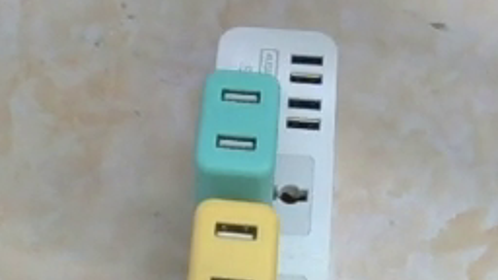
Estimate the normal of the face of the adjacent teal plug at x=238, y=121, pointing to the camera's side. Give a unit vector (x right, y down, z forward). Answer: x=0.02, y=-0.55, z=-0.84
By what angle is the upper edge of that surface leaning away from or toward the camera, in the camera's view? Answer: Away by 35°
